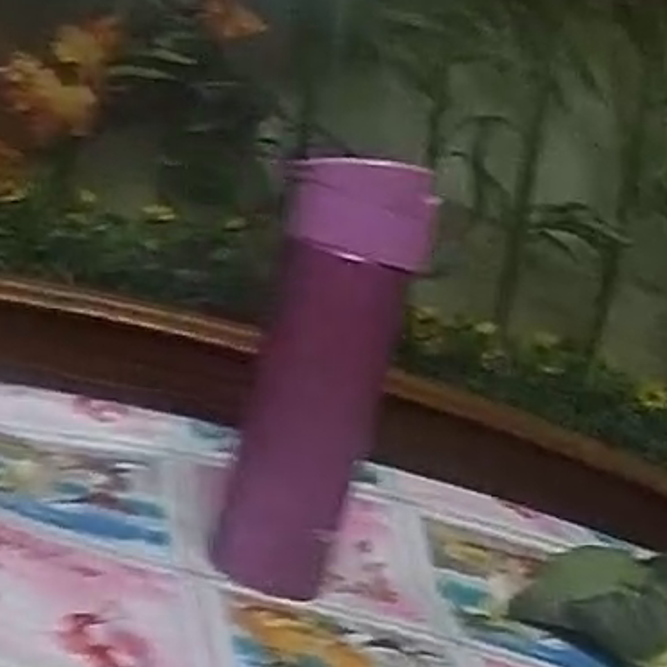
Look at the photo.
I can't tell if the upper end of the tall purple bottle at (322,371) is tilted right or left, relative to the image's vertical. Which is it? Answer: Right
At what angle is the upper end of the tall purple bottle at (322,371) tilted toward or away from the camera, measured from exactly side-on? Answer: 10 degrees toward the camera
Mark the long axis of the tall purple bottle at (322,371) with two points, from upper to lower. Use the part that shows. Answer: (375,151) and (257,590)
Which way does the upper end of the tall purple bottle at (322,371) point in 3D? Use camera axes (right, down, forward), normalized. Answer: x=0.29, y=-0.95, z=-0.13
